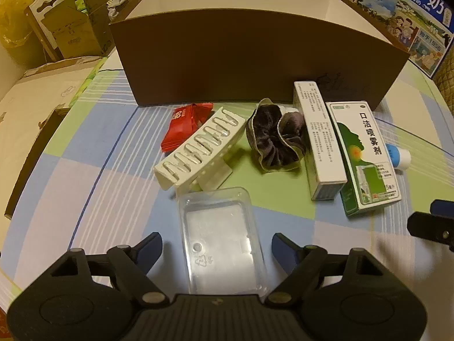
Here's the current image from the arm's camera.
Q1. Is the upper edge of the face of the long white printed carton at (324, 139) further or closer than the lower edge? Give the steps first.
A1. Normal (right, down, forward): x=-0.14, y=-0.46, z=-0.88
Result: Further

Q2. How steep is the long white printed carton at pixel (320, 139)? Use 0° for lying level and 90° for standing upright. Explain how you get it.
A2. Ends: upper (303, 80); lower (332, 200)
Axis, lower to upper (right, down, forward): x=0.00, y=-0.90, z=0.44
Up: x=0.03, y=-0.49, z=-0.87
Result: 4 deg

